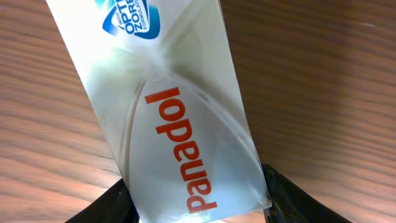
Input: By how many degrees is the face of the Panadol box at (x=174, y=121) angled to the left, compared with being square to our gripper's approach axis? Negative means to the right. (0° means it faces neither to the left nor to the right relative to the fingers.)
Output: -2
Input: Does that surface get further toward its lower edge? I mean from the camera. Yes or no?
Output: yes
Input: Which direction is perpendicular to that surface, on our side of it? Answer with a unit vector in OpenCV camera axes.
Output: [0.04, 0.18, -0.98]
